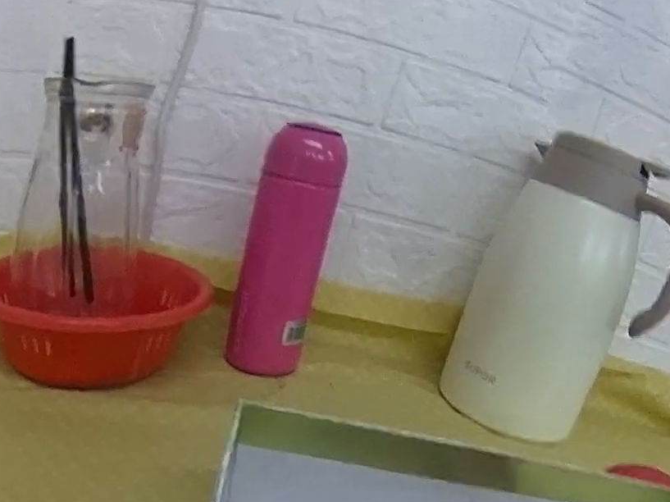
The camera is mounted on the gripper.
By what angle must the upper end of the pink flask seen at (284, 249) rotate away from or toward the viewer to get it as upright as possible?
turn it toward the viewer by 2 degrees
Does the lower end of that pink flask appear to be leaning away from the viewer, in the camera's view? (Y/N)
Y
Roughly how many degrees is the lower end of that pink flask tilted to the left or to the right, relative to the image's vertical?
left by 14 degrees
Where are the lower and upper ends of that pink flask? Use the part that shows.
(254, 374) and (318, 126)
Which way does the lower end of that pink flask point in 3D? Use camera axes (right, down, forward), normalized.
x=-0.25, y=0.95, z=0.17
